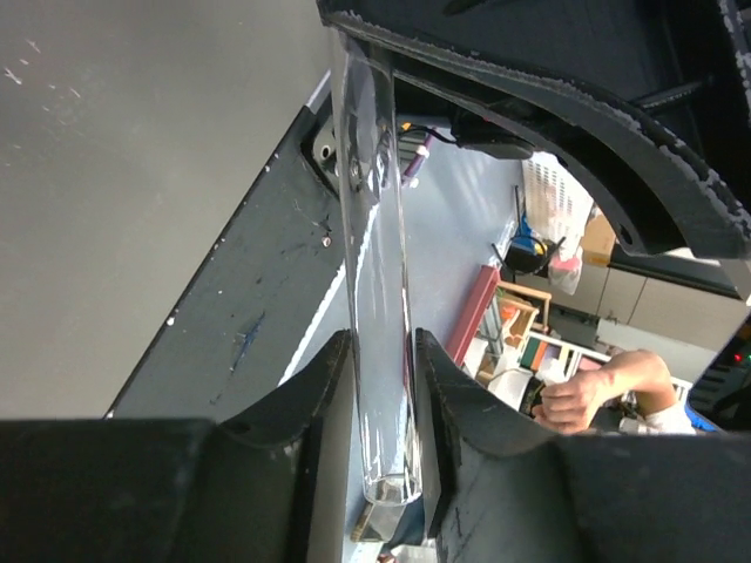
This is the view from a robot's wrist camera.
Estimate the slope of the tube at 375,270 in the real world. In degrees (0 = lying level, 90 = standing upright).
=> 19°
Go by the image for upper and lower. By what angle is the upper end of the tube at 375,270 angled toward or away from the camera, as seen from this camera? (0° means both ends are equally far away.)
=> 0°
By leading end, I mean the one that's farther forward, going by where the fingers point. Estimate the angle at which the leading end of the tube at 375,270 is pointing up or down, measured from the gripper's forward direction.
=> Up by 41°
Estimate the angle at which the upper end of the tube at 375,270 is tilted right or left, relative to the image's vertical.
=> Left by 5°
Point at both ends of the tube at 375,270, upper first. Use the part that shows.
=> 355,30 and 395,505
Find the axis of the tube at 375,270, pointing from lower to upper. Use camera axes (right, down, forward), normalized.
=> (-0.08, -1.00, -0.02)
